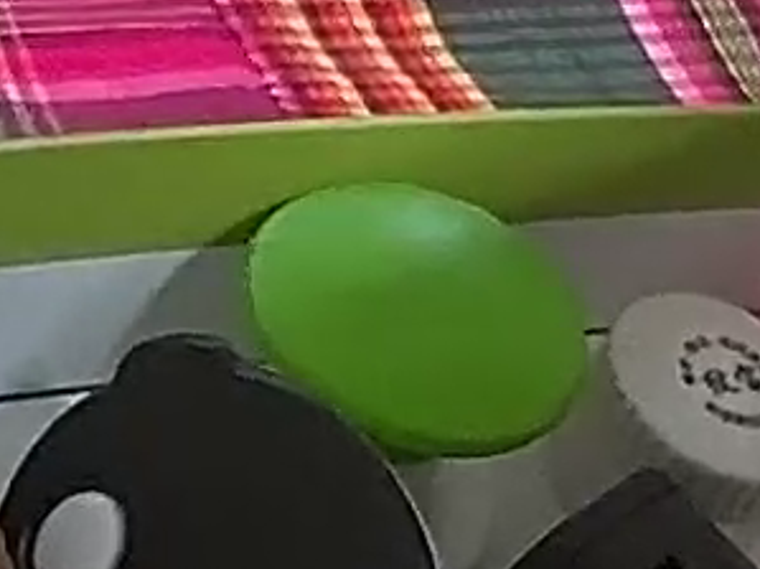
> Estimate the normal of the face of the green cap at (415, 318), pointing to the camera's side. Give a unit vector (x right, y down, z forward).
x=0.29, y=-0.66, z=-0.69
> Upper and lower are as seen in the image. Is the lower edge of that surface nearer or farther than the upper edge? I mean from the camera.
Nearer.
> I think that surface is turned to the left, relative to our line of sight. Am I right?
No.
